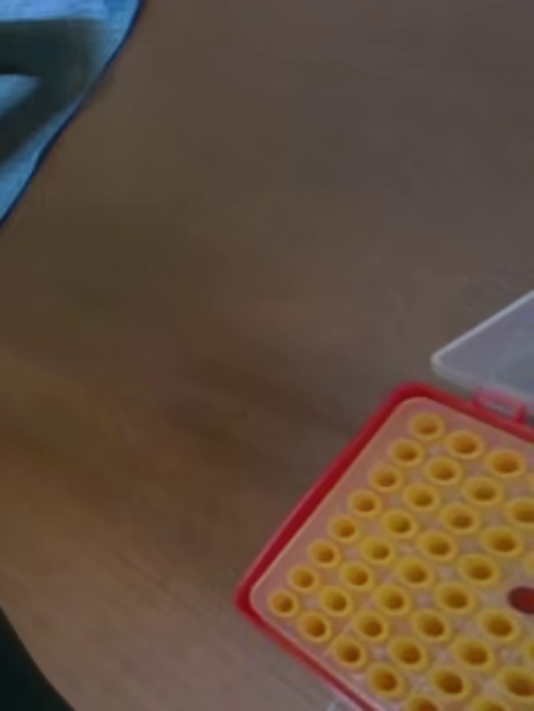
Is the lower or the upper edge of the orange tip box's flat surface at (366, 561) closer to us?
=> lower
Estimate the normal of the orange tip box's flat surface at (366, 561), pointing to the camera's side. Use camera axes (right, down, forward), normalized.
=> x=-0.19, y=-0.39, z=-0.90
